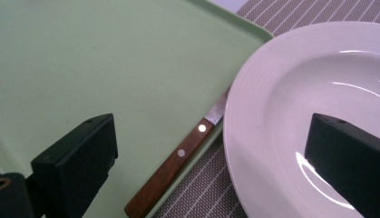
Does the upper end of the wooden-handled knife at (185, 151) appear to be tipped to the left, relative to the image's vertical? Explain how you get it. Ends: upper (233, 92); lower (130, 217)
Result: No
